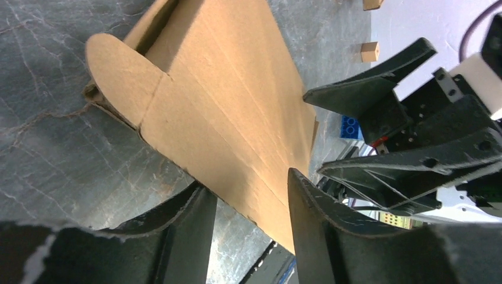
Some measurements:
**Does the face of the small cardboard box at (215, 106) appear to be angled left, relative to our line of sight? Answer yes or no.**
No.

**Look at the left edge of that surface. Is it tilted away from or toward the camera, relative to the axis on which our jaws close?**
Toward.

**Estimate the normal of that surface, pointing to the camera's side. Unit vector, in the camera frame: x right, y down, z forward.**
x=0.85, y=-0.03, z=-0.52

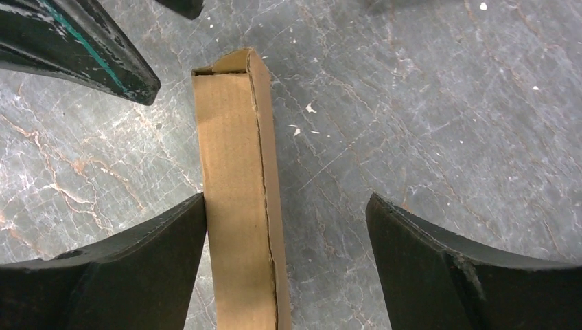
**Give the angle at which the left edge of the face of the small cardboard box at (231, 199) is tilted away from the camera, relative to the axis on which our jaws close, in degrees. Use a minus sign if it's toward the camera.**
1

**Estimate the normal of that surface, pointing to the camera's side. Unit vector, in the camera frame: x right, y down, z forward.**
x=-0.01, y=0.03, z=-1.00

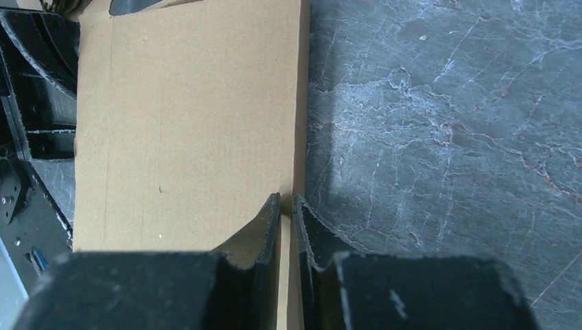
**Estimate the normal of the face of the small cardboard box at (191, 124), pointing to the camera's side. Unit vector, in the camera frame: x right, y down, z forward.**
x=-0.33, y=-0.02, z=-0.94

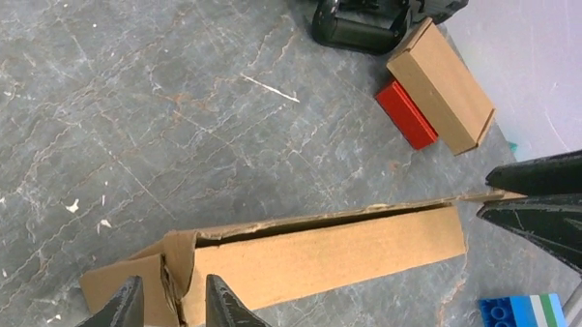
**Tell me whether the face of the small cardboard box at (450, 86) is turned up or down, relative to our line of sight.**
Up.

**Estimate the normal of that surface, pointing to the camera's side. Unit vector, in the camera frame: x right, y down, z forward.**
x=0.63, y=-0.36, z=-0.68

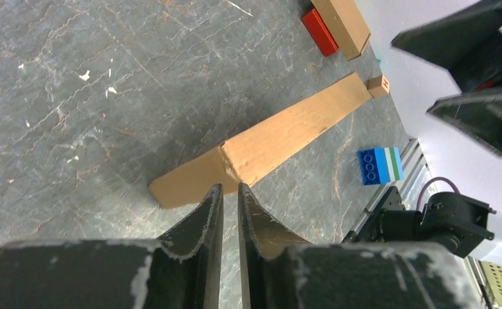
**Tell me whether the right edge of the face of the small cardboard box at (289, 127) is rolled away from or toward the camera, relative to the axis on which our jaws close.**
Away.

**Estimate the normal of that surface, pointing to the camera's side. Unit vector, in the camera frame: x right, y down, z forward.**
x=0.57, y=-0.32, z=-0.75

